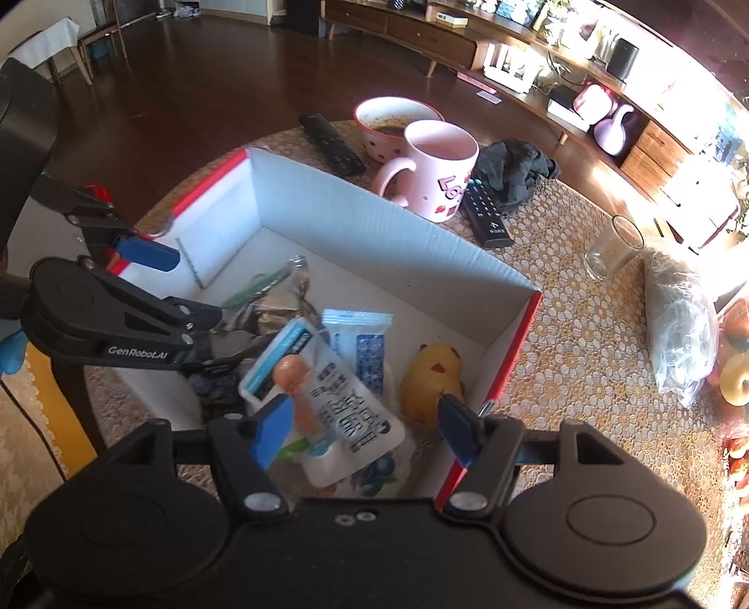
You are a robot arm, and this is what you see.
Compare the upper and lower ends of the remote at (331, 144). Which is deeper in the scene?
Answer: Upper.
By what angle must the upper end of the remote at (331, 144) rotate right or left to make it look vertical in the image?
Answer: Turn it 38° right.
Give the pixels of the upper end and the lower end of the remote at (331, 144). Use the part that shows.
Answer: (305, 112) and (356, 177)
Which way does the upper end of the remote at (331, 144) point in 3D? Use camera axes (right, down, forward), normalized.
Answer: [-0.47, -0.80, 0.38]
